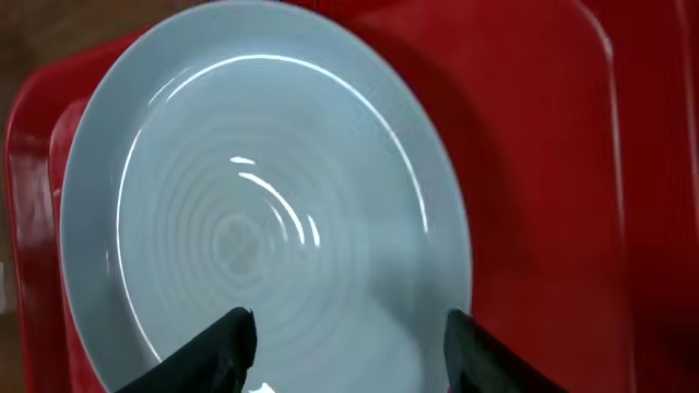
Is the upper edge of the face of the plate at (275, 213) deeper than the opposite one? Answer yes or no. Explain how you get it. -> Normal (right, down, forward): x=-0.33, y=0.08, z=-0.94
Result: no
